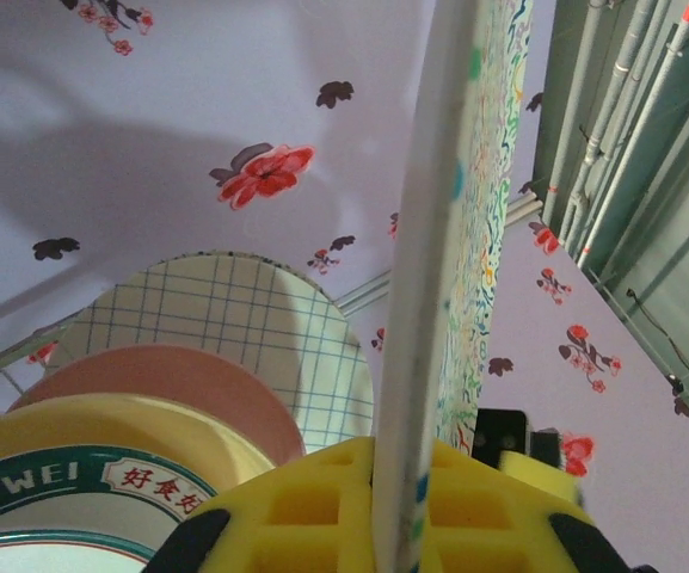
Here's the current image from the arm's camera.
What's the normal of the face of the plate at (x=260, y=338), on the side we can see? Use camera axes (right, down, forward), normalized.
(0.18, 0.10, -0.98)
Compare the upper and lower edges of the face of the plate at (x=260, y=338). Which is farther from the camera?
Lower
